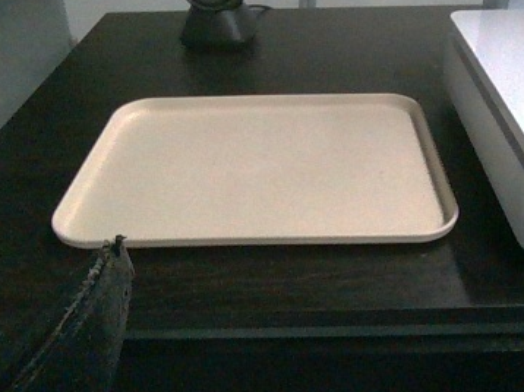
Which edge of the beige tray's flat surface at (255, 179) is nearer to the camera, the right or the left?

right

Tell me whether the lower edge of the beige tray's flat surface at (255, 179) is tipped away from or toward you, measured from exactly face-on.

toward

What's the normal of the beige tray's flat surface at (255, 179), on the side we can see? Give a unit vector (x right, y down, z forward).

x=-0.08, y=-0.81, z=-0.59

